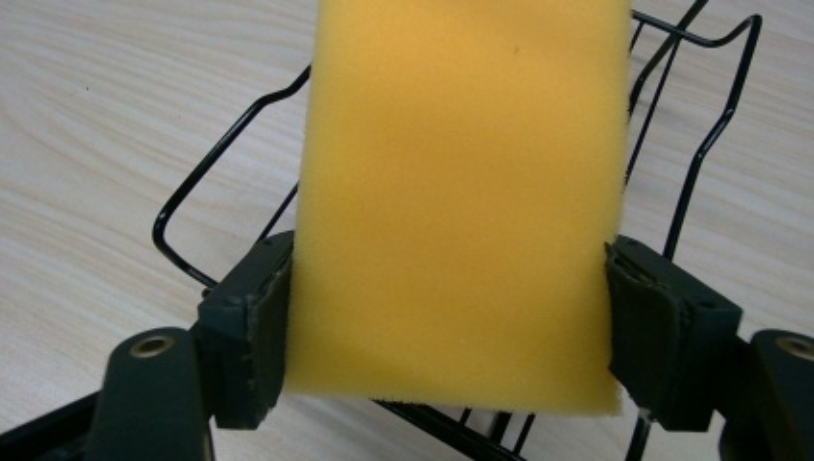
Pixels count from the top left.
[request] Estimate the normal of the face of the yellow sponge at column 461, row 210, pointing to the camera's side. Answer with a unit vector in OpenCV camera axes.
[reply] x=0.01, y=-0.04, z=-1.00
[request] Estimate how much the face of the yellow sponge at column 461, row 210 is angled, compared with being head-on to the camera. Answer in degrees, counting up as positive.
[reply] 5
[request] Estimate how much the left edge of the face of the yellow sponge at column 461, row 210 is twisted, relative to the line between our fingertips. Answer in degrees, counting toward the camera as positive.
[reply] 0
